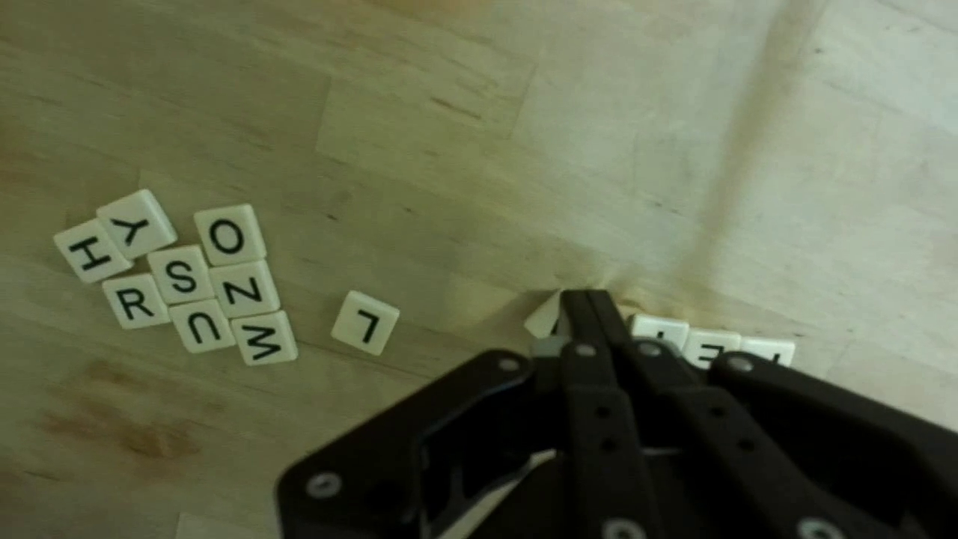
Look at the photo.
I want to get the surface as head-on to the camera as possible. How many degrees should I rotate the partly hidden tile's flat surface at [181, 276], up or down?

Turn it up by 24°.

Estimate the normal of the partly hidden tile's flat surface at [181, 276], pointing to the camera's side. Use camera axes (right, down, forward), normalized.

x=-0.03, y=0.35, z=-0.94

